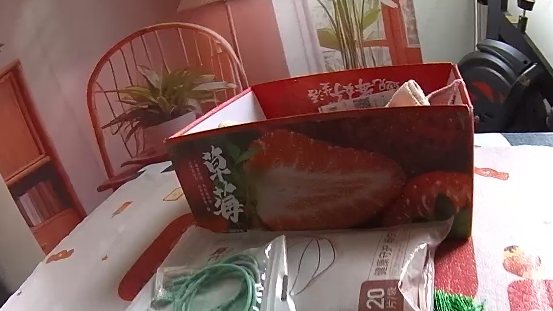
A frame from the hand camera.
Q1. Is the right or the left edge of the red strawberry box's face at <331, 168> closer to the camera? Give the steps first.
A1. Normal (right, down, forward): [-0.38, 0.41, -0.83]
Result: right

